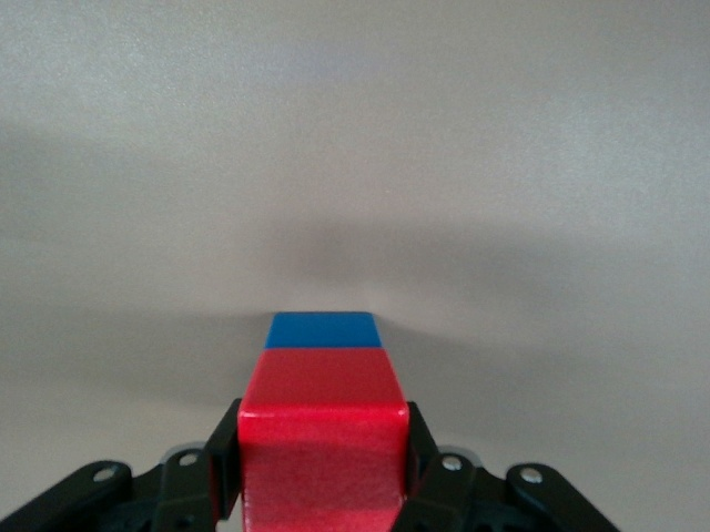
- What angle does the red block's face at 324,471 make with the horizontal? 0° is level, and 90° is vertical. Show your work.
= Normal (right, down, forward): [0.06, 0.15, -0.99]
Up: [0.08, 0.23, -0.97]
Result: 5 degrees
